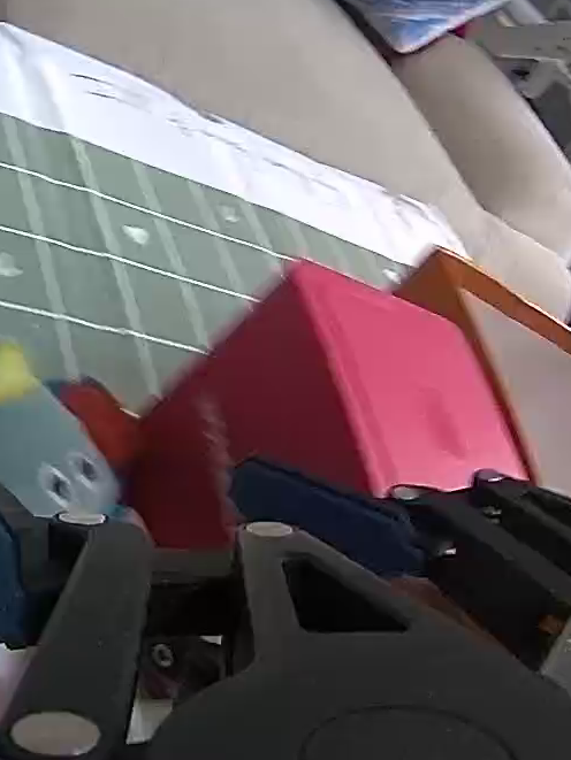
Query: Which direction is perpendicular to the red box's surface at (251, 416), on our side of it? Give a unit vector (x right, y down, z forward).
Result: x=-0.68, y=-0.19, z=-0.71
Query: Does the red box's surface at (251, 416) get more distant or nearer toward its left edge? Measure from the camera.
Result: more distant
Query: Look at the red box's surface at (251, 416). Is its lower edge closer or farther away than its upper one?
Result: closer
